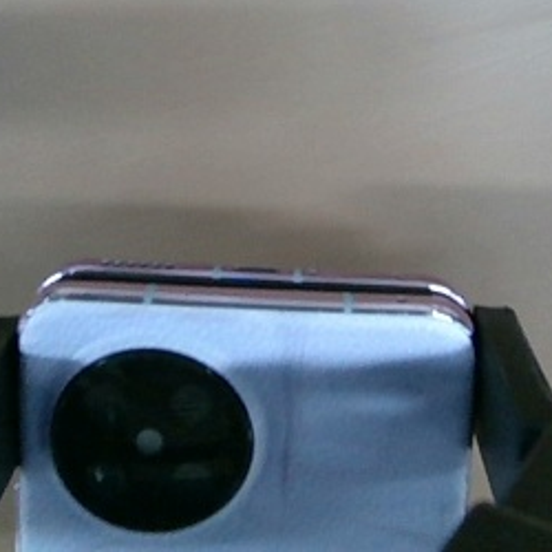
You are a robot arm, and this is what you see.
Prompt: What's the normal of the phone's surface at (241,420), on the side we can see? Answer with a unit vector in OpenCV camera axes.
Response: (0.01, 0.35, -0.94)

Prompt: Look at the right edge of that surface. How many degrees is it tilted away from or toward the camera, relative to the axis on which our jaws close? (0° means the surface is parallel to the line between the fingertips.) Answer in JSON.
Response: {"direction": "away", "degrees": 2}

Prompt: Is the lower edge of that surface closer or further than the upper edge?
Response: Further

